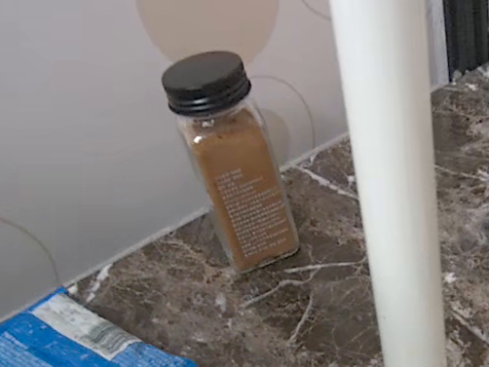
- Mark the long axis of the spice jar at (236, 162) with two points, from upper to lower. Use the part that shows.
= (197, 53) and (270, 261)
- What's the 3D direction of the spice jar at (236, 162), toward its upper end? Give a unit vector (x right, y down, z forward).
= [-0.30, -0.85, -0.44]
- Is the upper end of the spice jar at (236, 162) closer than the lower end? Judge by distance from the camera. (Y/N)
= Y
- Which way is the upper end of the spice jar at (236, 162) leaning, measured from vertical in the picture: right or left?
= left
